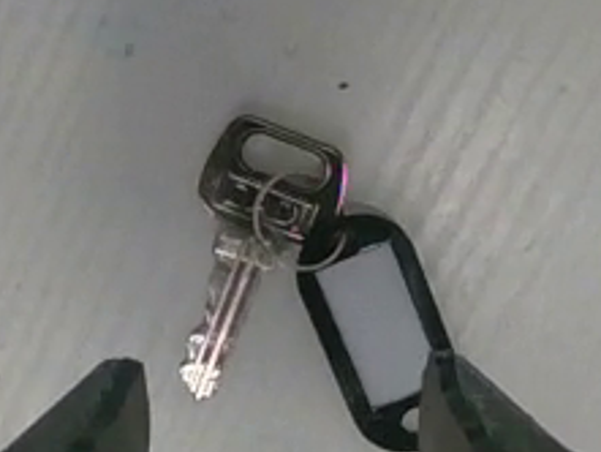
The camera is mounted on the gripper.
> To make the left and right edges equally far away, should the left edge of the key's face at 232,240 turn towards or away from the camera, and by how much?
Turn it 3° towards the camera
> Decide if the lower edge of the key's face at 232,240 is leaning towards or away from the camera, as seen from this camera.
Away
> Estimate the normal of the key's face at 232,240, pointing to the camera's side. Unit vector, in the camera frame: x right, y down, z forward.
(0.01, 0.26, -0.96)
